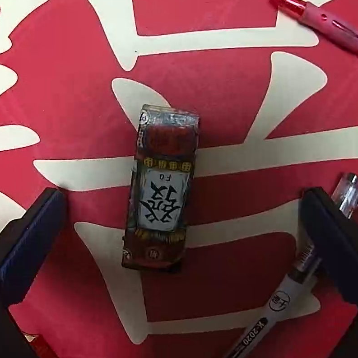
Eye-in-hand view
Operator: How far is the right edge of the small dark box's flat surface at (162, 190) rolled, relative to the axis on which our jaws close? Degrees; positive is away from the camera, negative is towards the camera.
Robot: 1
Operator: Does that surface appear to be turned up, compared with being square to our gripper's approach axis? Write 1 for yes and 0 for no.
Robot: 1
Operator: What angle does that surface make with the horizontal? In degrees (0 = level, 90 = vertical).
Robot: 2 degrees.
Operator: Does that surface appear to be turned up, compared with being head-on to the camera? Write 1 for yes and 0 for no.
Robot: 0
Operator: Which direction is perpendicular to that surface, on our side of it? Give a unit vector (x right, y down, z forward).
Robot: [0.01, 0.14, -0.99]
